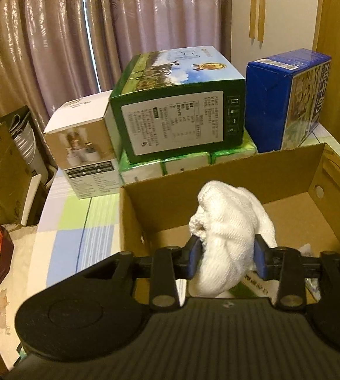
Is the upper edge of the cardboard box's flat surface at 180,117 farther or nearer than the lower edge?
nearer

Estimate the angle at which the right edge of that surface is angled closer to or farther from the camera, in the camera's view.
4° farther

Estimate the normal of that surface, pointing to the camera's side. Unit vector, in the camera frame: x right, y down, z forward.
x=0.06, y=0.72, z=-0.69

